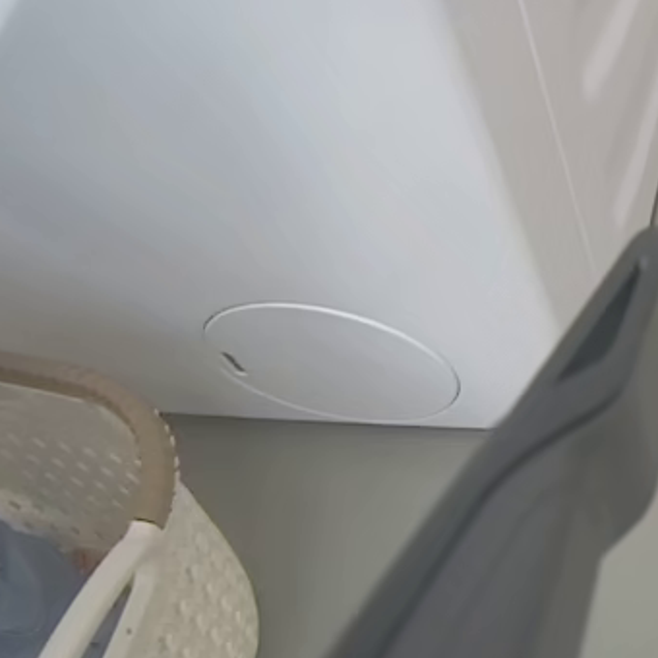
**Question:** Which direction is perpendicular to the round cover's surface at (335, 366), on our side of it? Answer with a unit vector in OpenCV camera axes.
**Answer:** (-0.31, 0.83, -0.47)

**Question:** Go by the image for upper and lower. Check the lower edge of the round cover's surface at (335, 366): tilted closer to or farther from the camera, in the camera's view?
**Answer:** Farther from the camera

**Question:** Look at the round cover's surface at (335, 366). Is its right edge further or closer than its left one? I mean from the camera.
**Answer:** Closer

